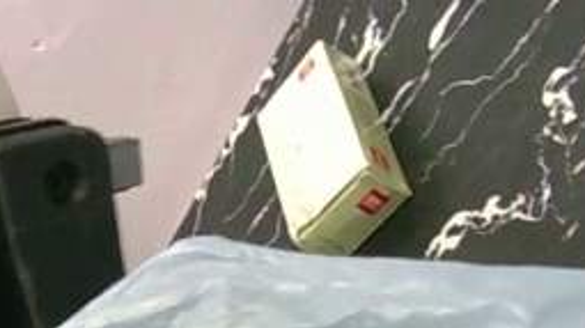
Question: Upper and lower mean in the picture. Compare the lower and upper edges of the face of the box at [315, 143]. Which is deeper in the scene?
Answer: The upper edge.

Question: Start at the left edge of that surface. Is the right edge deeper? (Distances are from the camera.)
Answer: No.

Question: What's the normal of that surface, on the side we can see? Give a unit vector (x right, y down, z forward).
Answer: (-0.76, -0.40, -0.52)

